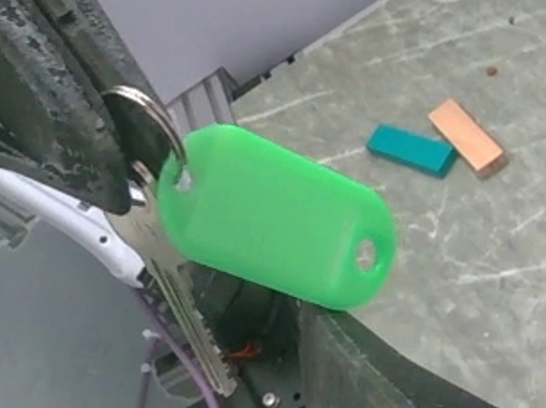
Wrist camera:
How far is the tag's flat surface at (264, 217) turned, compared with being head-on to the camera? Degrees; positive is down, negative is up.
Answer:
9
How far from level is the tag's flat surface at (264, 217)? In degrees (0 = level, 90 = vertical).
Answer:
55°
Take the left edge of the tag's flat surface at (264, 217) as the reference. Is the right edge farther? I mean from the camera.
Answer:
yes
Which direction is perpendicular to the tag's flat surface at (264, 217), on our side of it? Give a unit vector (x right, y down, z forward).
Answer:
[0.19, 0.14, -0.97]
